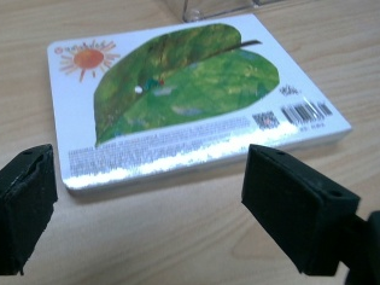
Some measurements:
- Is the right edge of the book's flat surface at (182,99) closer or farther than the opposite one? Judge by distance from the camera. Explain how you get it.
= Normal (right, down, forward): [0.22, -0.50, -0.84]
Result: Farther
